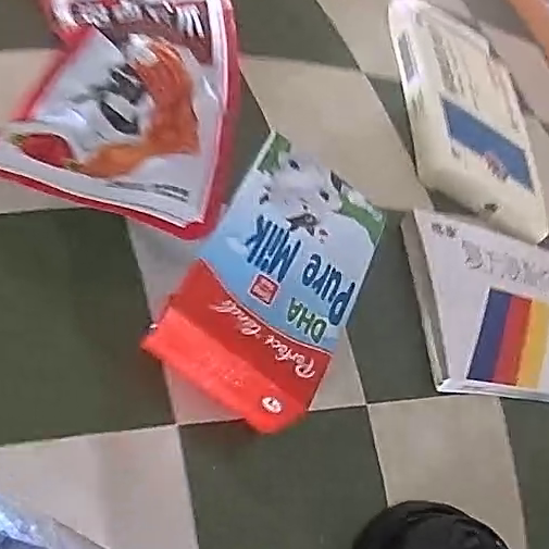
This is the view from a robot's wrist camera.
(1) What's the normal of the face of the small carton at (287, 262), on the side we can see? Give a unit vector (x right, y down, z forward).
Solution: [0.47, -0.38, -0.80]
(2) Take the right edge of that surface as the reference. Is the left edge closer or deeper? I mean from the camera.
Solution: Closer.
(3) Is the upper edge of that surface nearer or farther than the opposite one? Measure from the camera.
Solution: Farther.
